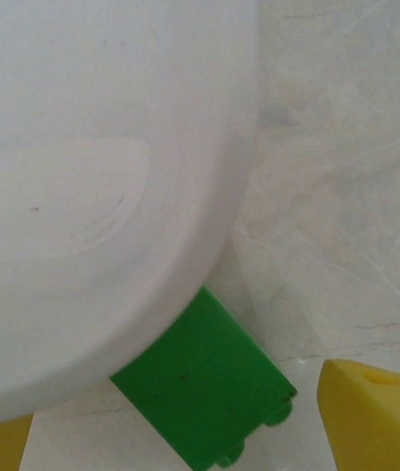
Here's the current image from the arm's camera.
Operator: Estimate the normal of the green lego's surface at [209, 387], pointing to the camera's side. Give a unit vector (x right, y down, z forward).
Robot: x=0.02, y=-0.03, z=-1.00
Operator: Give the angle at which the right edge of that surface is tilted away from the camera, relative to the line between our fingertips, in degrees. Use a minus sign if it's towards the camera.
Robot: -3
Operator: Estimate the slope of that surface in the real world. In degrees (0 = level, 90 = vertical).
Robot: 6 deg.
